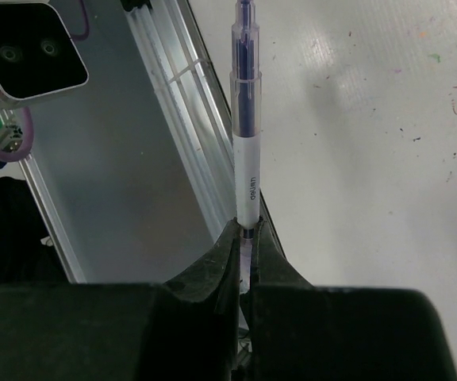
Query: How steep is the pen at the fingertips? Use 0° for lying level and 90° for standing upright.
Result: 22°
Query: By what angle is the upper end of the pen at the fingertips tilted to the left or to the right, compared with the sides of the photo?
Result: Left by 1°
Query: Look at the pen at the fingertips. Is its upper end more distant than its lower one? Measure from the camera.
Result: No
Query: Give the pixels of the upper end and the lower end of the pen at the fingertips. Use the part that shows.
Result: (242,0) and (248,237)
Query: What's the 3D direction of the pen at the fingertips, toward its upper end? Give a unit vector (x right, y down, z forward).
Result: x=-0.06, y=-0.73, z=-0.68
